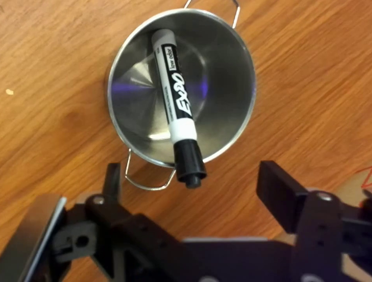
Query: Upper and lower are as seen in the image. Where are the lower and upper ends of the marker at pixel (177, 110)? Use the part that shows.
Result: (193, 188) and (160, 29)
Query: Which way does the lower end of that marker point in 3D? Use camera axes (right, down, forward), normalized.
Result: x=0.19, y=0.91, z=-0.36
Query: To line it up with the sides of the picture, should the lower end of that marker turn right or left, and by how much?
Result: turn it left by 12 deg
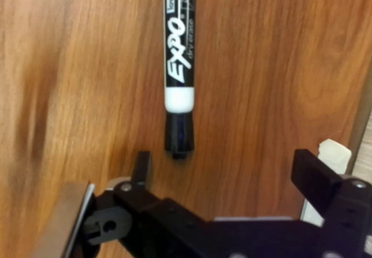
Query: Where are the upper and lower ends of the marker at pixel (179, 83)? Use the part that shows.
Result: (180, 0) and (177, 158)
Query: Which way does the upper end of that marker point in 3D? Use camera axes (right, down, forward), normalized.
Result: x=0.02, y=-0.98, z=-0.18
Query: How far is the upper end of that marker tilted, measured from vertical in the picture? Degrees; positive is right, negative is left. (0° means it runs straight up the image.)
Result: 1
